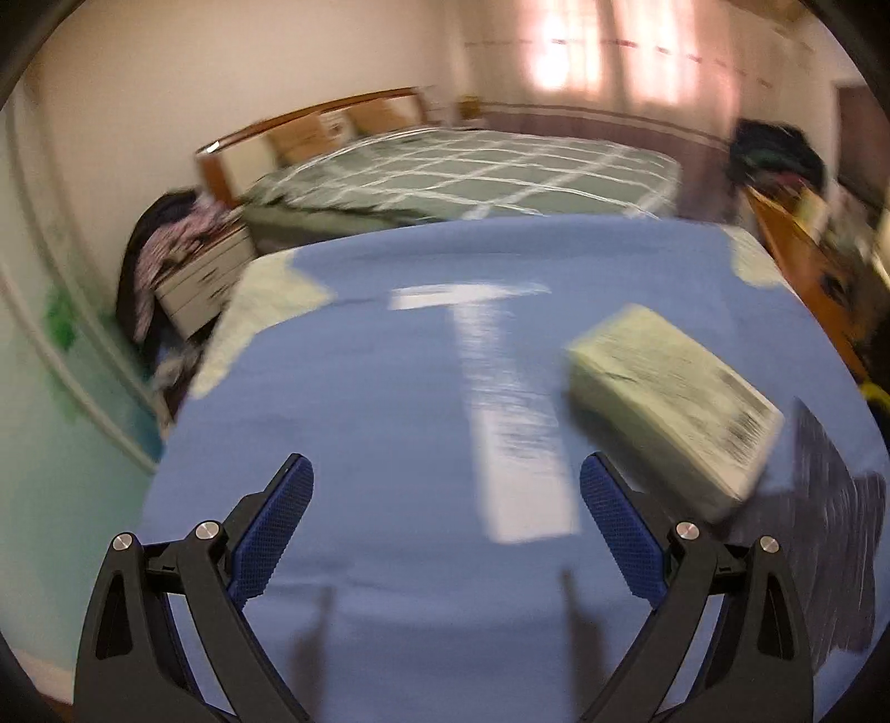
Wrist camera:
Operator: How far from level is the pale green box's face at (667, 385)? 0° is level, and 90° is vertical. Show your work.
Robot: Normal (right, down, forward): x=-0.13, y=-0.69, z=-0.71
Up: x=-0.12, y=-0.69, z=-0.71
Result: 0°
